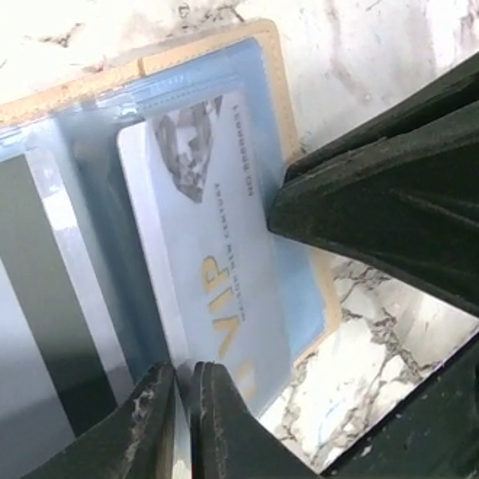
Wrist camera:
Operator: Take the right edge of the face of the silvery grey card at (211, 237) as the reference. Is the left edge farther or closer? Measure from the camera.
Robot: Closer.
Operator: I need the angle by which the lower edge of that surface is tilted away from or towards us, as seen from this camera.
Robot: 1 degree away.
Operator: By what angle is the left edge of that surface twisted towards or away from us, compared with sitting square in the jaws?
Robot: 46 degrees towards.
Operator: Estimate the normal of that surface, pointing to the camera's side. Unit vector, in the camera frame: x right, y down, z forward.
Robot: [0.75, 0.01, -0.66]
